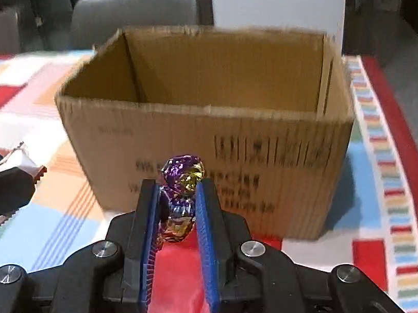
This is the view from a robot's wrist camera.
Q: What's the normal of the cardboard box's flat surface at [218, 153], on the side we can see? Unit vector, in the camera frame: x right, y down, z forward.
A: [-0.22, 0.70, -0.68]
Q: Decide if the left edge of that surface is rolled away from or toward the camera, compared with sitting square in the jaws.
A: Away
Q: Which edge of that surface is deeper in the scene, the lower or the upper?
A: Lower
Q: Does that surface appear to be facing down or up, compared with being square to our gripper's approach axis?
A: Down
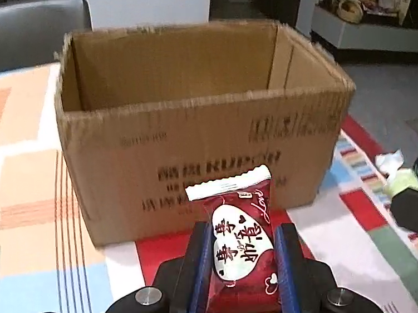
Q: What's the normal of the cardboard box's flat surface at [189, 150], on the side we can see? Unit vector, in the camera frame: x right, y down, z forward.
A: [0.27, 0.67, -0.69]
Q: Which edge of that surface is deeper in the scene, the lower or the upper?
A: Lower
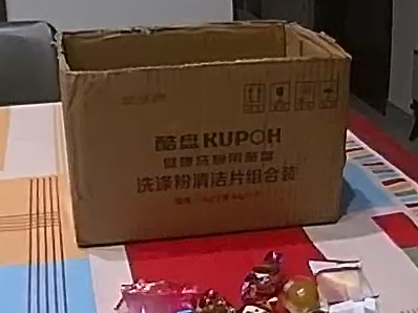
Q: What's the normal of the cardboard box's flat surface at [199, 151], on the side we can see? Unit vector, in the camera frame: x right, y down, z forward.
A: [0.22, 0.41, -0.89]
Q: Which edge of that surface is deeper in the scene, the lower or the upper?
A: Lower
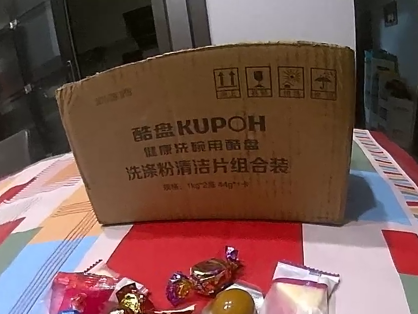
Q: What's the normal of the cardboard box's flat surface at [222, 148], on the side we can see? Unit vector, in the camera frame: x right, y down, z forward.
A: [-0.23, 0.36, -0.90]
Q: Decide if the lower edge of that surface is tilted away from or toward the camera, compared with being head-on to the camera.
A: Away
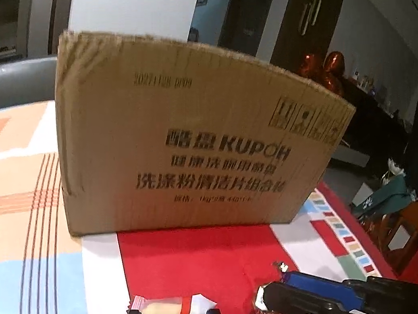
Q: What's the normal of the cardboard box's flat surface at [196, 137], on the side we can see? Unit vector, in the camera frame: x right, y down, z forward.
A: [0.35, 0.53, -0.78]
